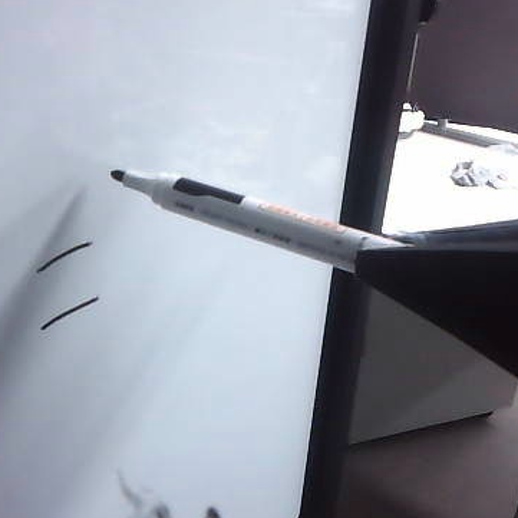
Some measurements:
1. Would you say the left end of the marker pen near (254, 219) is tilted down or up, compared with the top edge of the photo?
Up
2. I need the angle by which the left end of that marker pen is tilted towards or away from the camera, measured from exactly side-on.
17 degrees away
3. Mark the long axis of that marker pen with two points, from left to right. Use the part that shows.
(110, 173) and (396, 264)
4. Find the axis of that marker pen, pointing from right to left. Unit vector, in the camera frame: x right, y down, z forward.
(-0.92, -0.31, 0.25)
